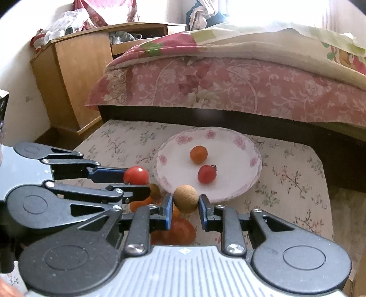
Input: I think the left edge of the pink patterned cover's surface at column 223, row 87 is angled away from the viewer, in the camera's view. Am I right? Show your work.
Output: Normal (right, down, forward): [-0.42, 0.27, -0.87]
Result: yep
